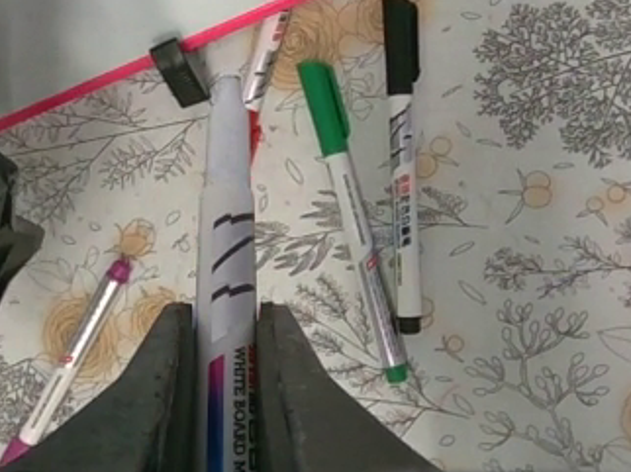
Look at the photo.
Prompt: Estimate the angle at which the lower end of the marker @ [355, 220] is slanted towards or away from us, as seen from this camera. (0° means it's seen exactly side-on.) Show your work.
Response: Ends: lower [396, 383]; upper [313, 59]
Axis, upper to lower (right, down, forward): x=0.24, y=0.97, z=-0.01
Result: 1 degree towards

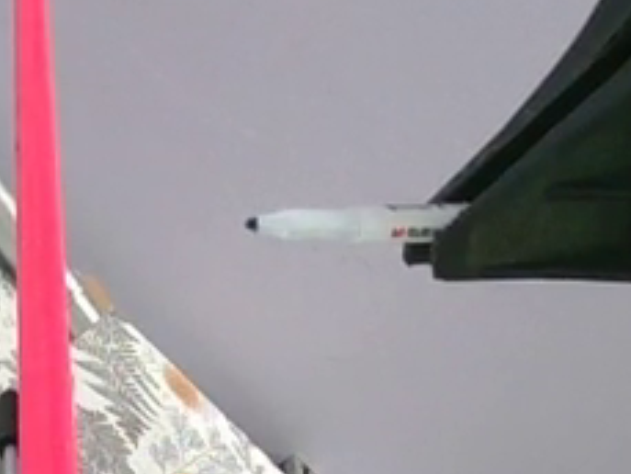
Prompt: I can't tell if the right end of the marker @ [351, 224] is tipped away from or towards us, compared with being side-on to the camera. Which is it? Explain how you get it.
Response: Ends: right [460, 222]; left [246, 226]
Axis, left to right (right, down, forward): x=0.97, y=0.01, z=0.25
Result: Away

